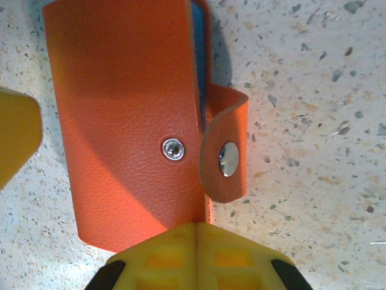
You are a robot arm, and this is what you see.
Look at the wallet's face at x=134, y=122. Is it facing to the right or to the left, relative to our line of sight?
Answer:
left
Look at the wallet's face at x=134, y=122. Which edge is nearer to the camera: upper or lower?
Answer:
upper
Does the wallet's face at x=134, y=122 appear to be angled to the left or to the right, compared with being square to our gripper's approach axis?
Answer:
left
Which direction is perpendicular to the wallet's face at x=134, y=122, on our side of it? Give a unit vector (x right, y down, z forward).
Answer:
[-0.35, 0.26, -0.90]
